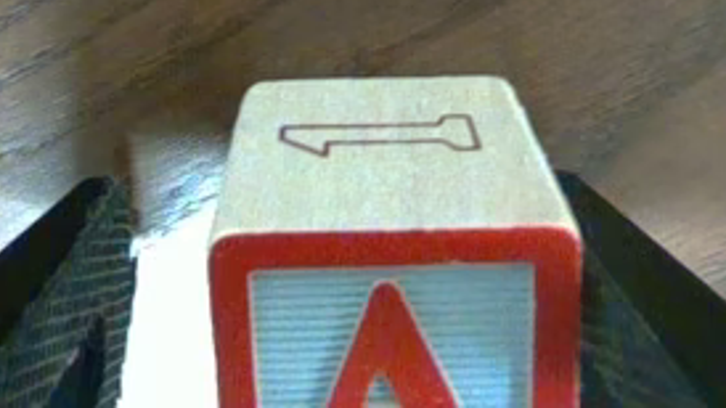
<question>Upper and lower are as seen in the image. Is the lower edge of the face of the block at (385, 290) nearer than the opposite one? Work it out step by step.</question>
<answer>Normal (right, down, forward): [0.06, 0.41, -0.91]
Result: no</answer>
